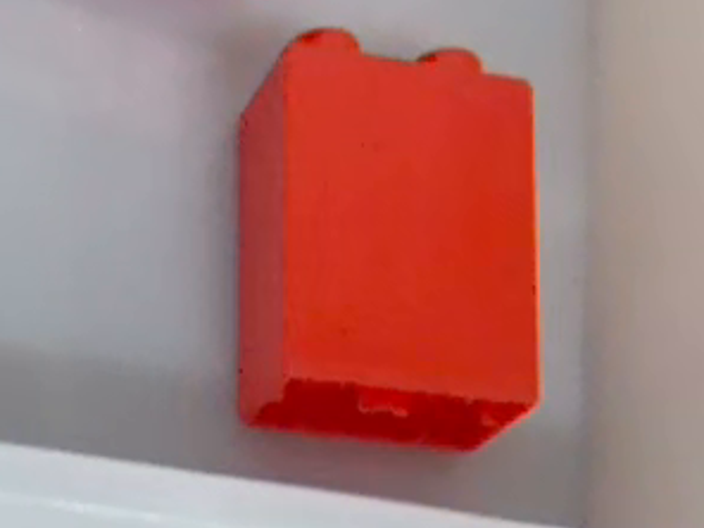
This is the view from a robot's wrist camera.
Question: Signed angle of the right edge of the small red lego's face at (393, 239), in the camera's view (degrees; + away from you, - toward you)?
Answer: 26

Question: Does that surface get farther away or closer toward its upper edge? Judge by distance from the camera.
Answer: farther away

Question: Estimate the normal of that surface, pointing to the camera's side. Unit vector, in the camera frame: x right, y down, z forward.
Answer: (0.39, -0.40, -0.83)

